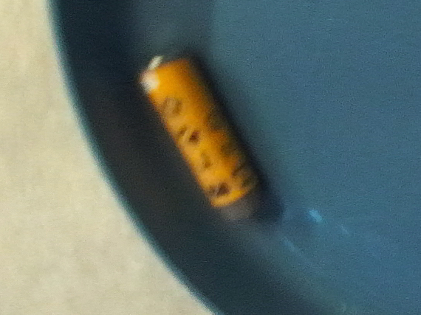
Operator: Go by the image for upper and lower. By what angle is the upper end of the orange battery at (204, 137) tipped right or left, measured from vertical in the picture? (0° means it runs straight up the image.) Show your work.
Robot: Ends: upper (161, 56); lower (245, 215)
Result: left by 28°
